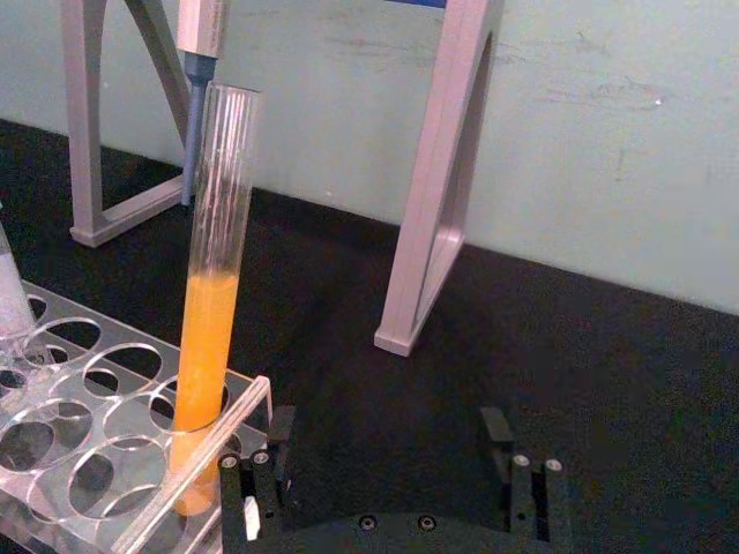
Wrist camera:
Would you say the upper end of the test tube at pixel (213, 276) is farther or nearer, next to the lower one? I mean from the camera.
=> nearer
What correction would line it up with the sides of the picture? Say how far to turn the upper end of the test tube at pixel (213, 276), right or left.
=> turn it left by 6°
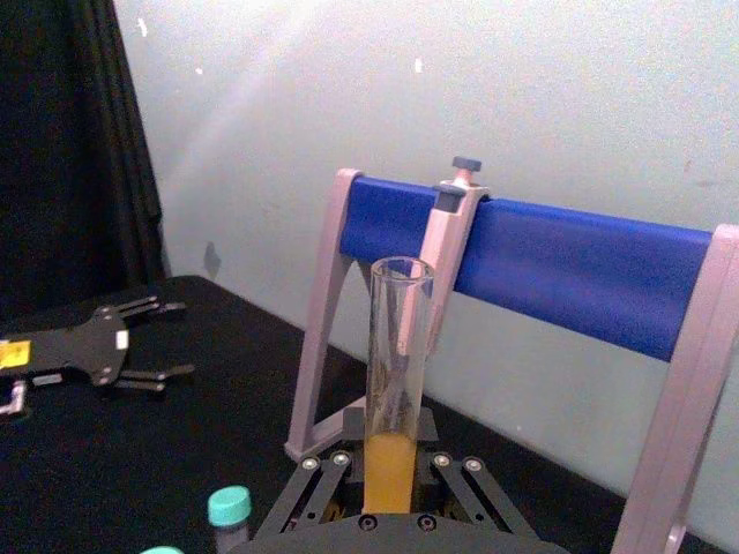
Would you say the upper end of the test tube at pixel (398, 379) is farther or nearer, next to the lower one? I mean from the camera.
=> nearer
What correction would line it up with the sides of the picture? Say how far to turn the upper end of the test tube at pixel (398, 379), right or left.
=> turn it left by 6°
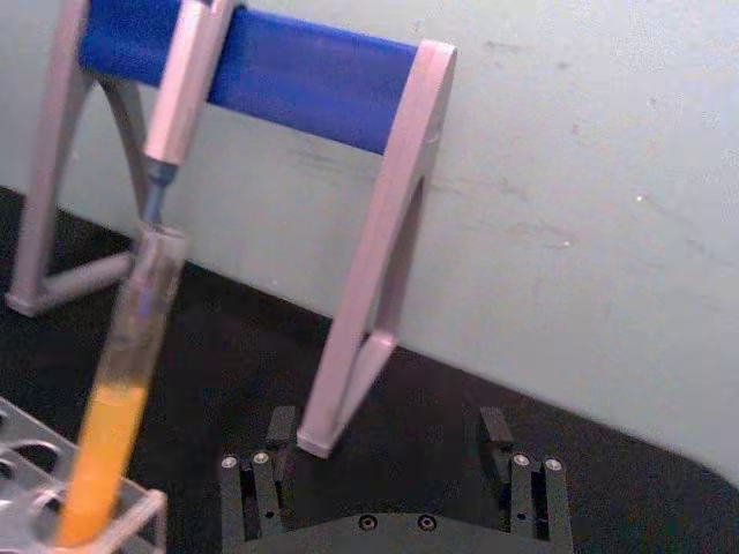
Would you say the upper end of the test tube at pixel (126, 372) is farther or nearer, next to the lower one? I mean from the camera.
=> nearer
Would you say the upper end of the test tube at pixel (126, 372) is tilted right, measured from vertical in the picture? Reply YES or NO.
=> YES
